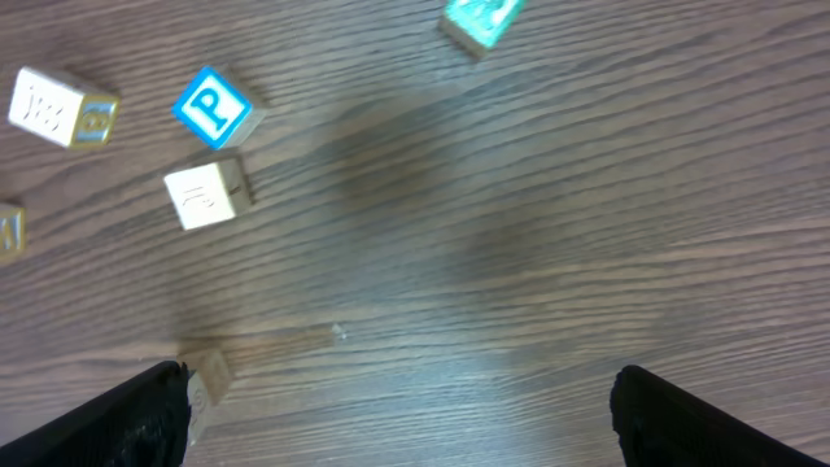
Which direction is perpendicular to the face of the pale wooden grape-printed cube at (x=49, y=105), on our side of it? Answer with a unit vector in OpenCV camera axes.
(0.02, 0.31, -0.95)
